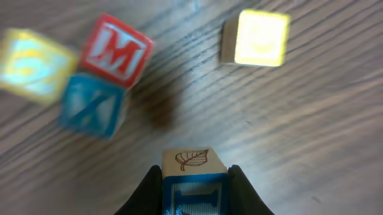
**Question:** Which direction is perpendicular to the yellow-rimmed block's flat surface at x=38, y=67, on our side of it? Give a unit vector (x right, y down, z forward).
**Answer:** x=0.13, y=0.20, z=-0.97

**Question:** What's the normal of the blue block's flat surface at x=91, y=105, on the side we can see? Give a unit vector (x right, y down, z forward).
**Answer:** x=0.15, y=0.20, z=-0.97

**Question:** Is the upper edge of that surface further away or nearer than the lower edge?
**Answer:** Nearer

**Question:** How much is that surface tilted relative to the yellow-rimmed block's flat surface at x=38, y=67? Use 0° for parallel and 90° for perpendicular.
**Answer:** 1°

